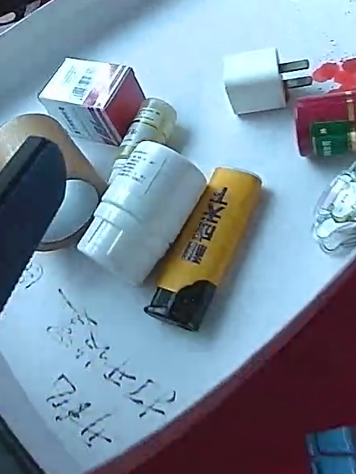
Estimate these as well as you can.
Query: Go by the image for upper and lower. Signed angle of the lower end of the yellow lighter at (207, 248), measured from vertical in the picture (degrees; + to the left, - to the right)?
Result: 26
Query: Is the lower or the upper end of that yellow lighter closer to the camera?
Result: lower
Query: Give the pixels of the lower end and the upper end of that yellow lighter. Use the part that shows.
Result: (168, 325) and (245, 170)
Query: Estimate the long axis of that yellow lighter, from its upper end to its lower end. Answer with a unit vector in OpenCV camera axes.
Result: x=-0.44, y=0.85, z=-0.29
